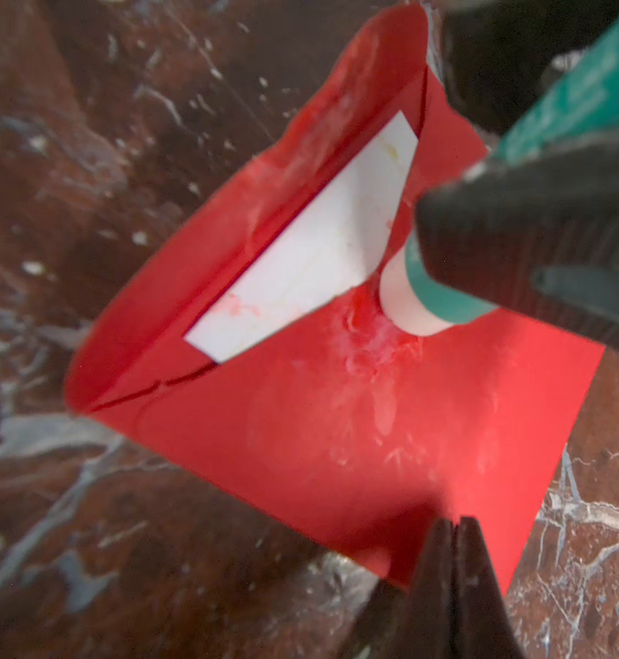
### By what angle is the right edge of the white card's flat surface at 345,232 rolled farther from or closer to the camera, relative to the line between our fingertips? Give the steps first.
Normal (right, down, forward): (0.21, -0.14, -0.97)
Line between the fingertips: (0.93, 0.00, -0.37)
Result: Farther by 33 degrees

